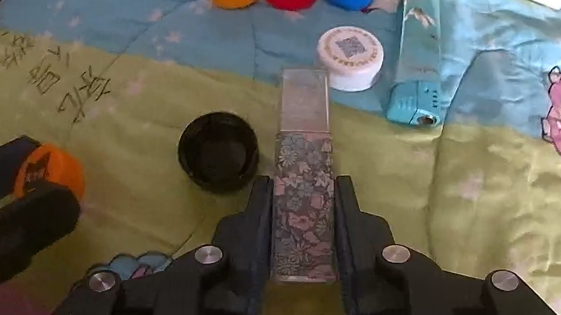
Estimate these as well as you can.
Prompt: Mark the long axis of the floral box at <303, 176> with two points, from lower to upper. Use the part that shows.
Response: <299, 283> and <307, 68>

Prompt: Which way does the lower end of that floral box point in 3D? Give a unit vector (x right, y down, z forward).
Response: [-0.07, 0.91, -0.41]

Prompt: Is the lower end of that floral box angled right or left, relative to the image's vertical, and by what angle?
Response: 2° left

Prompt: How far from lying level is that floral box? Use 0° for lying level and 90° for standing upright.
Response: 1°

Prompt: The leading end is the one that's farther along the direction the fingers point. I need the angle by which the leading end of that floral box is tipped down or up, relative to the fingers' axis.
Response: 41° up

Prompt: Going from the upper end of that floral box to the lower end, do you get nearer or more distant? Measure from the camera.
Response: nearer

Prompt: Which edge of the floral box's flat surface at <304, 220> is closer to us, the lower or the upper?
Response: lower

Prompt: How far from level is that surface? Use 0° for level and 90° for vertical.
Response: 5°

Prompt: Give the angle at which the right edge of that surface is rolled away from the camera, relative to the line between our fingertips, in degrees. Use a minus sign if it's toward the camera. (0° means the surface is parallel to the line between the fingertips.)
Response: -3

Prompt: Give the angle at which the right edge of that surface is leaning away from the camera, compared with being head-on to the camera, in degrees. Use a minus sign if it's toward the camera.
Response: -4

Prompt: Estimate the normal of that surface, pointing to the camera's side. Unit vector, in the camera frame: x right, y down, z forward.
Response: [-0.12, -0.38, -0.92]

